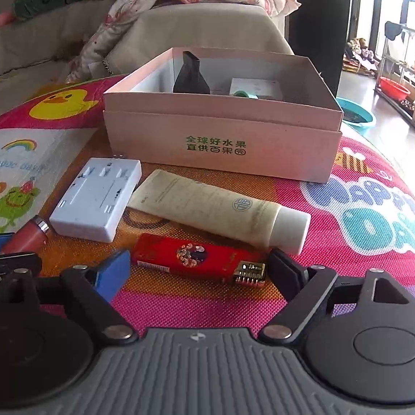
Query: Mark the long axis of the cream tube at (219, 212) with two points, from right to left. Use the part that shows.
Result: (305, 239) and (134, 183)
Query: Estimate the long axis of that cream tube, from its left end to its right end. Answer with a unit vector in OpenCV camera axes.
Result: (0.85, 0.28, -0.45)
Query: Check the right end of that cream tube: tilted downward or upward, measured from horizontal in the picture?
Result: down
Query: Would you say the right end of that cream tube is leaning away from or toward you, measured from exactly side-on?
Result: toward
